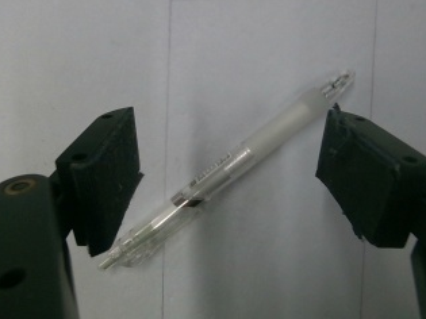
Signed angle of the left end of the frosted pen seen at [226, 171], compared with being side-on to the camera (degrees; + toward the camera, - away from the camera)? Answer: -13
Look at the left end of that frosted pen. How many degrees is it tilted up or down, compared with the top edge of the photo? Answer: Down by 39°.
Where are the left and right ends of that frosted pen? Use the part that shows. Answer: [103, 271] and [351, 70]
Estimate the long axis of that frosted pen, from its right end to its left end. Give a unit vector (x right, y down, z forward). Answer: (-0.76, 0.63, 0.18)
